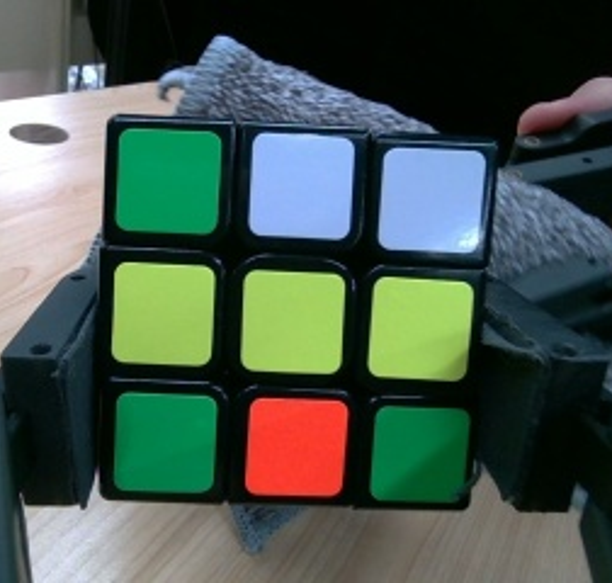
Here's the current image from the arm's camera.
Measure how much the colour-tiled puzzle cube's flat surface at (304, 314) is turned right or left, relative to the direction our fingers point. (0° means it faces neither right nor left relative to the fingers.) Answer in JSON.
{"direction": "left", "degrees": 4}
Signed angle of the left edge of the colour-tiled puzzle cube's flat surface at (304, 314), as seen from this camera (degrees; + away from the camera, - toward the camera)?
-5
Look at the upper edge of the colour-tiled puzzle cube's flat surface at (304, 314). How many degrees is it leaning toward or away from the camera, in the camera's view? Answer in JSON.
{"direction": "toward", "degrees": 7}
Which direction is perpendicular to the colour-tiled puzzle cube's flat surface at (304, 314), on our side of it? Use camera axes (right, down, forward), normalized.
[0.10, 0.08, -0.99]
